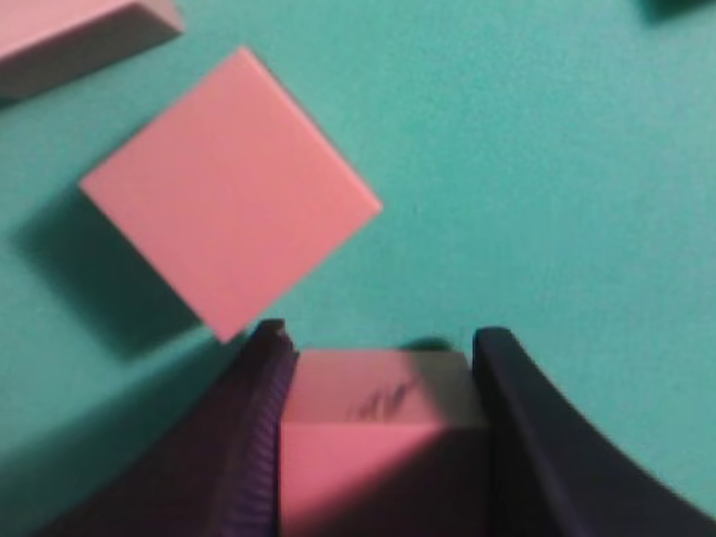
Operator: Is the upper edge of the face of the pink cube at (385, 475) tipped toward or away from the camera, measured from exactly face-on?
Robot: Toward.
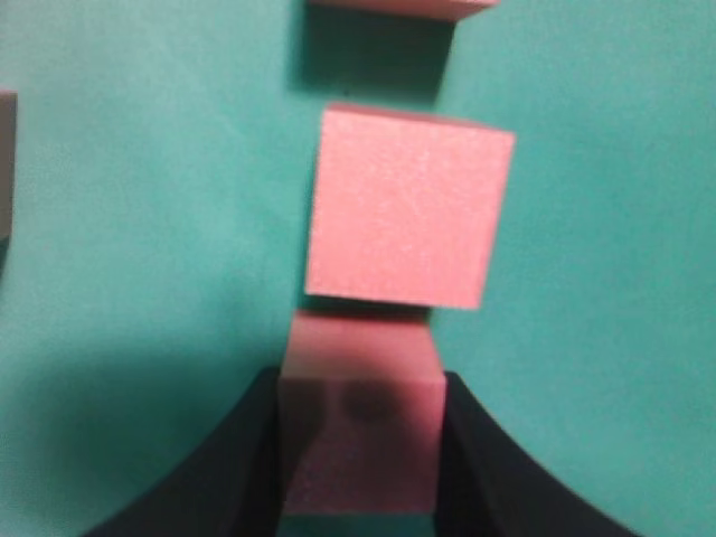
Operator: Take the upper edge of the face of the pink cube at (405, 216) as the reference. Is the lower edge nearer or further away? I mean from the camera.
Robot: Further away.
